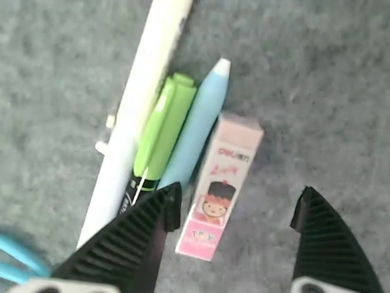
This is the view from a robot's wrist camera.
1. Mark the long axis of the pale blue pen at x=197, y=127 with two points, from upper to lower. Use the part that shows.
x=225, y=59 and x=170, y=193
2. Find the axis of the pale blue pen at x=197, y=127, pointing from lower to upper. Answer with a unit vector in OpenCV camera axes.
[0.37, -0.90, -0.23]
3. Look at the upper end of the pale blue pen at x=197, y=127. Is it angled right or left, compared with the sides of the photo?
Right.
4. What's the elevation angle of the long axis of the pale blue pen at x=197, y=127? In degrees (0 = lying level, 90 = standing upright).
1 deg.
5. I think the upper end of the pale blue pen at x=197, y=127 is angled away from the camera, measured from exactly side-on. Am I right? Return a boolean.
False
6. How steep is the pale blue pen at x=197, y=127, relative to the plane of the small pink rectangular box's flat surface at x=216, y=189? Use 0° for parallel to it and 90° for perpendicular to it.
4 deg.
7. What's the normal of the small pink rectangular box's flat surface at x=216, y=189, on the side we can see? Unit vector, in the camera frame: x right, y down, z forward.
[0.00, 0.32, -0.95]
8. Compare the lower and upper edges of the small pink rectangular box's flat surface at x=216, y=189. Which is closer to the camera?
Upper.
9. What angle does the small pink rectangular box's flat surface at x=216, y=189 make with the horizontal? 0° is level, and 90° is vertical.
4 deg.
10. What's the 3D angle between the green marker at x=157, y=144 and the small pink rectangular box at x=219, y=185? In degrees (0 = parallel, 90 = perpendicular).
7 deg.
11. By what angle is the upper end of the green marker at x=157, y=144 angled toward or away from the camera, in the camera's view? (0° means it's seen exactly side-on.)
Toward by 21 deg.
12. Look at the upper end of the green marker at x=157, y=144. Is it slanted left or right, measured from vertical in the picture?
Right.
